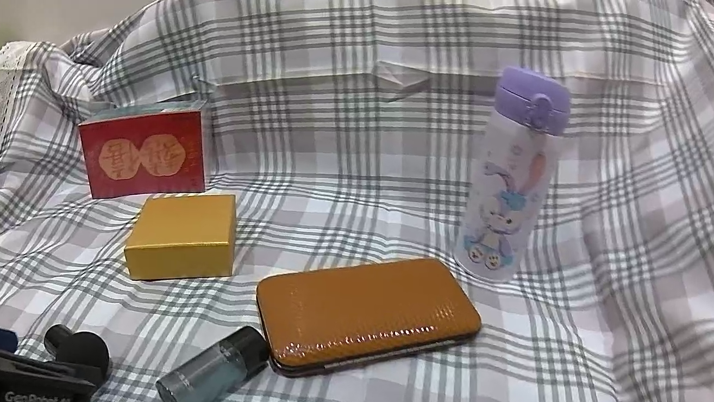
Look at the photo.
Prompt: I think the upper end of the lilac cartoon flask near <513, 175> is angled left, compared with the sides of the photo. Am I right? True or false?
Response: false

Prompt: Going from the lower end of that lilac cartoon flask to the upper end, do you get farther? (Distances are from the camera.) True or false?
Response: false

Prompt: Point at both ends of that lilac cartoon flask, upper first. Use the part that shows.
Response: <536, 71> and <480, 279>

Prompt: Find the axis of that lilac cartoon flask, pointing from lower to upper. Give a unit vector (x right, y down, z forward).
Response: [0.08, -0.88, -0.47]

